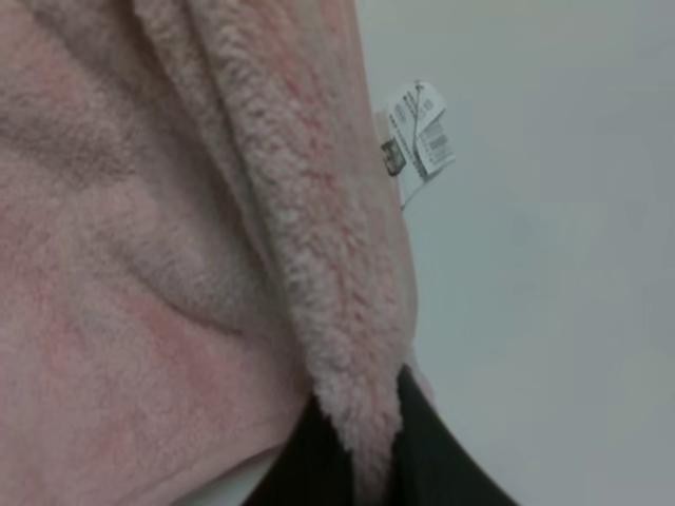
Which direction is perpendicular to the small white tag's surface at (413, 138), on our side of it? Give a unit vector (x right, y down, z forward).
(0.26, 0.19, -0.95)

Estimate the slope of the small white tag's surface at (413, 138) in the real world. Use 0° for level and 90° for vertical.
1 degree.

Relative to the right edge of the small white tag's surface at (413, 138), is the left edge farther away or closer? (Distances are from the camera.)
Closer.

